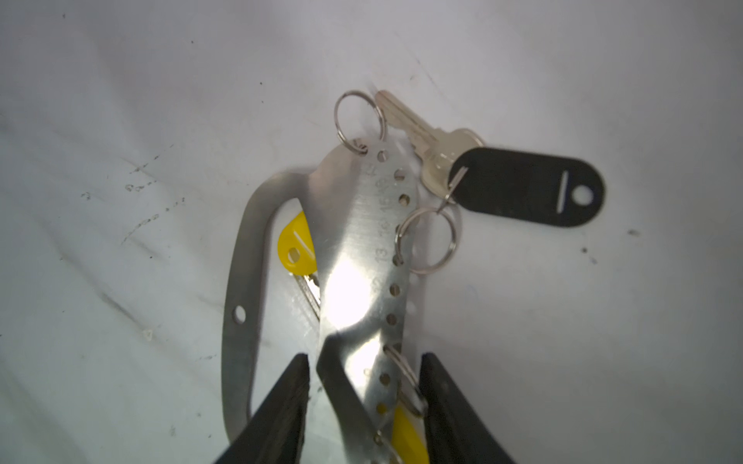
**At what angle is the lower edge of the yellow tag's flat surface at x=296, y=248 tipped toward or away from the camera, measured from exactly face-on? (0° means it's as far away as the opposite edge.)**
4° away from the camera

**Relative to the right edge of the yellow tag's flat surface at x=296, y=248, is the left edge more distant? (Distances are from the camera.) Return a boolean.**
true

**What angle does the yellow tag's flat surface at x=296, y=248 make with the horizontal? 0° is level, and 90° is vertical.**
3°

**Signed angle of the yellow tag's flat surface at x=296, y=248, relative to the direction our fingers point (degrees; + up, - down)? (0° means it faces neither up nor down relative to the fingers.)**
29

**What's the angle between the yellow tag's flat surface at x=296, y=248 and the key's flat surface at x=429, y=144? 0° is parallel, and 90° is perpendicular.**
3°

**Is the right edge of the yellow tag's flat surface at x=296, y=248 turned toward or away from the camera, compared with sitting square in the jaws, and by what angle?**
18° toward the camera

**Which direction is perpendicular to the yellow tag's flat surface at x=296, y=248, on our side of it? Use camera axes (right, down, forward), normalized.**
(-0.26, 0.01, -0.96)

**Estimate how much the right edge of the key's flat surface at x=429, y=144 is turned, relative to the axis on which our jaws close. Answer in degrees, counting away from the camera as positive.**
-15

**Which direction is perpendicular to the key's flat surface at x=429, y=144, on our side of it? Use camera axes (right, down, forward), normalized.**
(-0.22, -0.02, -0.98)

